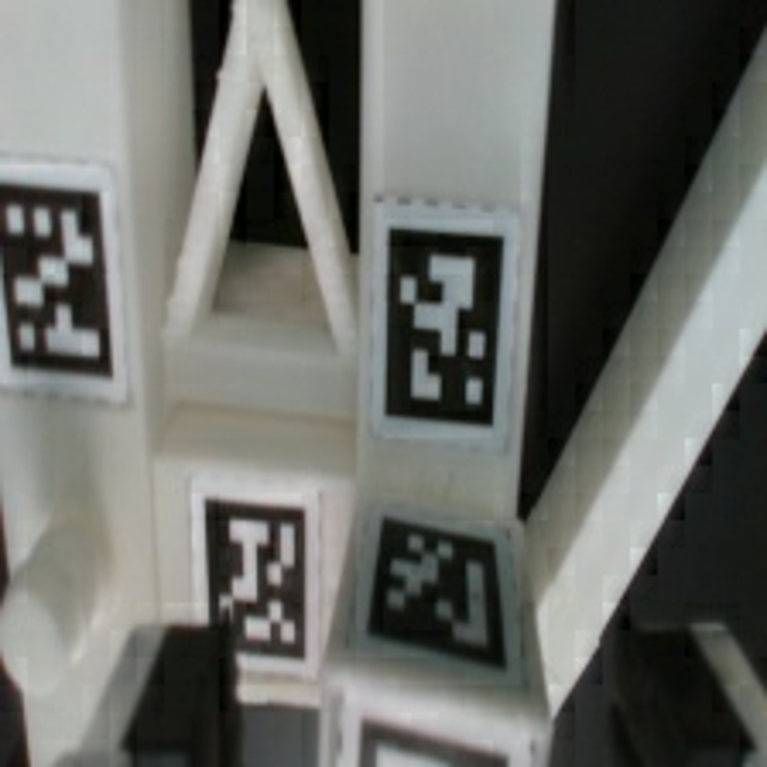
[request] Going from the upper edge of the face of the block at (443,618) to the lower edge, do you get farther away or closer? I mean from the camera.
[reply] closer
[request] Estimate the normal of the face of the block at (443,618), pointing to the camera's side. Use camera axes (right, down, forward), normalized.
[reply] (0.07, -0.92, -0.37)
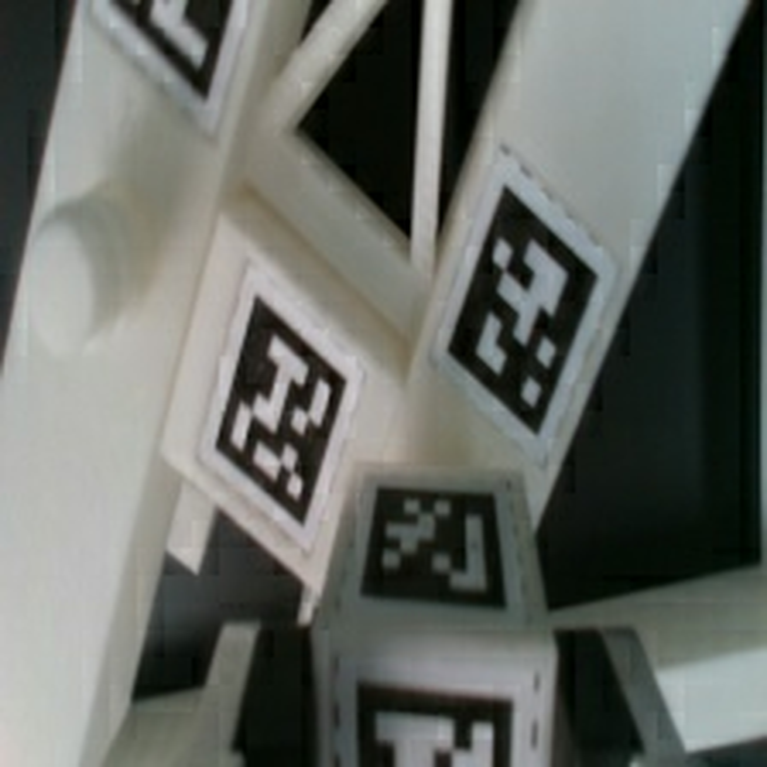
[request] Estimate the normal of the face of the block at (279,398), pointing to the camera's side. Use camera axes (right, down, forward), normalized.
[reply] (-0.06, 0.26, -0.96)
